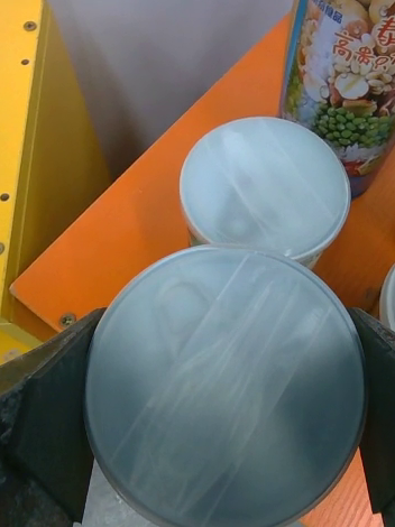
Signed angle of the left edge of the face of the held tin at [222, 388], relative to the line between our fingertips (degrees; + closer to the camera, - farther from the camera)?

2

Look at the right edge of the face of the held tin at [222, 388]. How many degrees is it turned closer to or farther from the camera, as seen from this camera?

0°

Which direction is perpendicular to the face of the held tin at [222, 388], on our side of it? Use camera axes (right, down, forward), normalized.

x=-0.05, y=-0.28, z=-0.96

